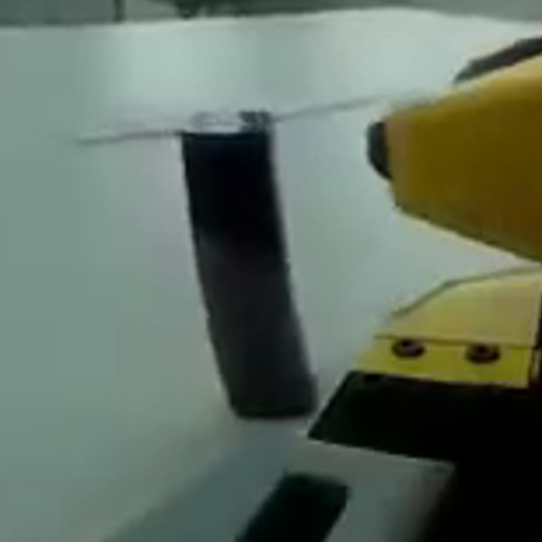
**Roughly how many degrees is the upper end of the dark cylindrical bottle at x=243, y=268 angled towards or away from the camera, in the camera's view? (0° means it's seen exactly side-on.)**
23 deg towards the camera

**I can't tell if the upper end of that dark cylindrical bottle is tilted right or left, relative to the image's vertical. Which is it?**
left

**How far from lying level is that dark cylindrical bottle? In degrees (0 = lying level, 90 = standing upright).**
87 deg

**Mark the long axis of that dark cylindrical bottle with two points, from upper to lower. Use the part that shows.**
x=227, y=114 and x=271, y=420

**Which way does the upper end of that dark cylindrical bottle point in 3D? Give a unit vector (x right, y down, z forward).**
x=-0.08, y=-0.92, z=-0.39

